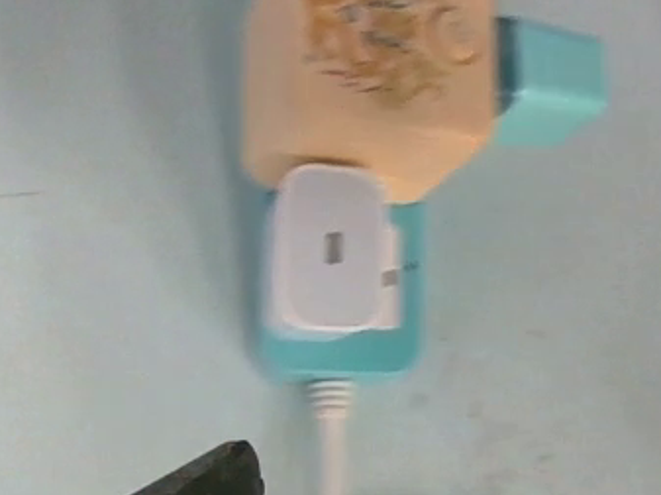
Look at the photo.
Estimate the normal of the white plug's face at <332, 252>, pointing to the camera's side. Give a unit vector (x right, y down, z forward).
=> (0.14, -0.19, -0.97)
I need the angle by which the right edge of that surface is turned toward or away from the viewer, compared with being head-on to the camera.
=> 8° away.
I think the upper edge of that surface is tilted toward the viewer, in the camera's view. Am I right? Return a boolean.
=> False
